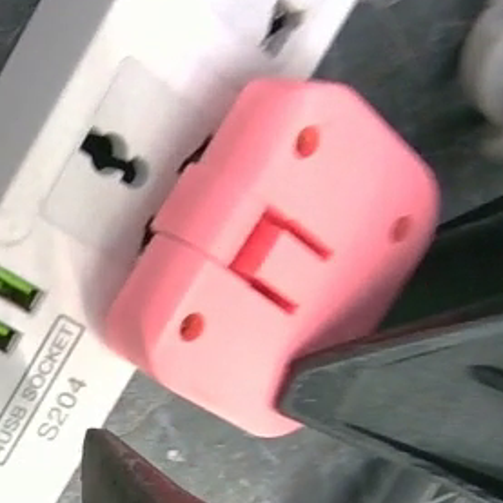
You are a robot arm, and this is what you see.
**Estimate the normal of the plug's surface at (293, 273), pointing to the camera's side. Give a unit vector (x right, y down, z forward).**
(0.60, 0.19, -0.77)

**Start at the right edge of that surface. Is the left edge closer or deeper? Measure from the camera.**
closer

